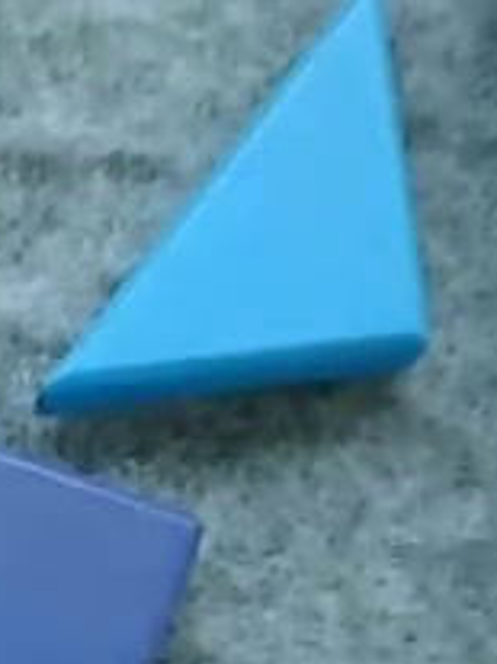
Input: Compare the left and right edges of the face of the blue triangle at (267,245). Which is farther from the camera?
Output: The right edge
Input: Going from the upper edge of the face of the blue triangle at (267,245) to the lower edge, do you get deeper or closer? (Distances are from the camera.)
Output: Closer
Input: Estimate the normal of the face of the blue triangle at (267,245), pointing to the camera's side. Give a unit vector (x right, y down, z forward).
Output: x=0.18, y=-0.35, z=-0.92
